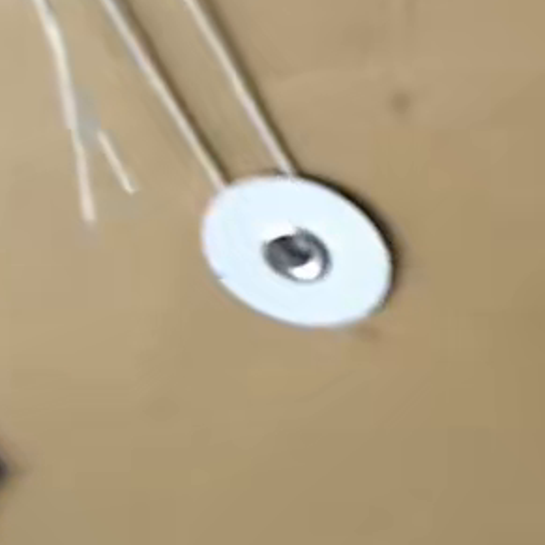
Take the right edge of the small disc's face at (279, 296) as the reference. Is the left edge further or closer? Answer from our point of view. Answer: further
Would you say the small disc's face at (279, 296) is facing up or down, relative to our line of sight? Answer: down
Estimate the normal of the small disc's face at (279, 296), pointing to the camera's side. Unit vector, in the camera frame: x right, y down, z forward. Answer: (-0.36, 0.67, -0.65)
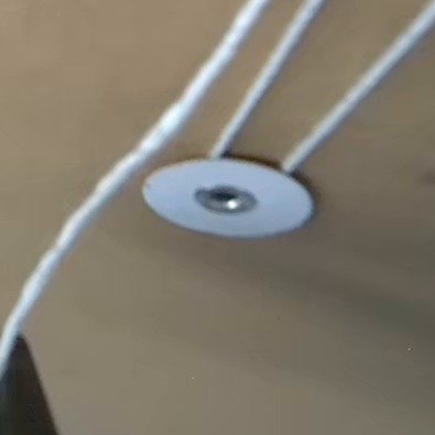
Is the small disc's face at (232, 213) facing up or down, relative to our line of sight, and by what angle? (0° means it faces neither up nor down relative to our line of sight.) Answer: 63 degrees down
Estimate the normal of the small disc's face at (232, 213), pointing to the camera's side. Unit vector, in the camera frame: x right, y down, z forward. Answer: (-0.10, 0.89, -0.45)
